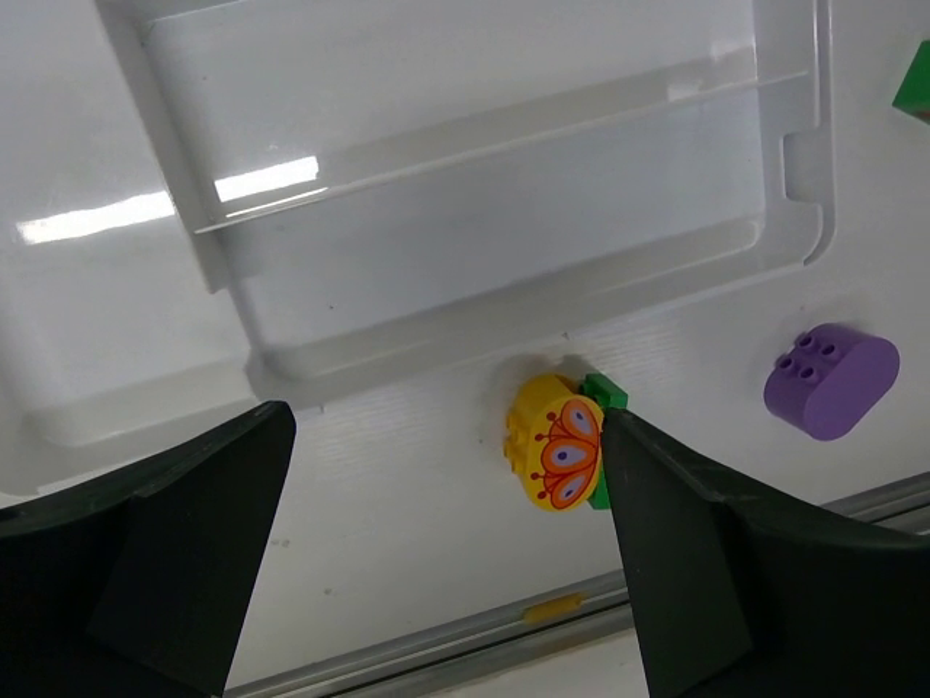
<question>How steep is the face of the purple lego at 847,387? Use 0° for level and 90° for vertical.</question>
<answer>2°</answer>
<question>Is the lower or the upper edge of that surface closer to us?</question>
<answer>Upper</answer>
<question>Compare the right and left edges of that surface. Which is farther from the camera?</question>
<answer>Right</answer>
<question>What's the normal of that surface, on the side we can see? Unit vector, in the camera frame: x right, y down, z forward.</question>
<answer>x=0.15, y=0.30, z=-0.94</answer>
